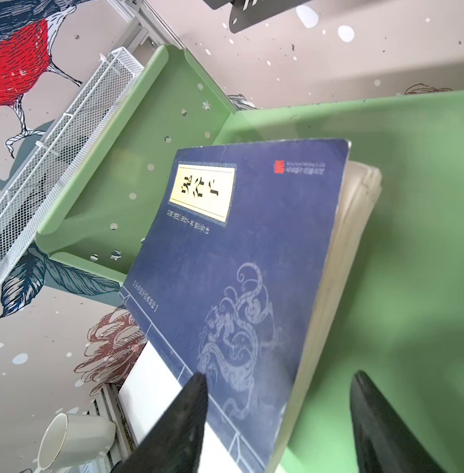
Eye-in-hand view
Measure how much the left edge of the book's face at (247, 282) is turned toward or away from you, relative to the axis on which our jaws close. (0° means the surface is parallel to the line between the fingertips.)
42 degrees away.
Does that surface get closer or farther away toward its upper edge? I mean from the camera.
Farther away.
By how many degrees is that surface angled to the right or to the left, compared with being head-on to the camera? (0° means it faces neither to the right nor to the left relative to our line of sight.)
48 degrees left.
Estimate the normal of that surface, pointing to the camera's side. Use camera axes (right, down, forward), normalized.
(-0.77, -0.22, -0.60)
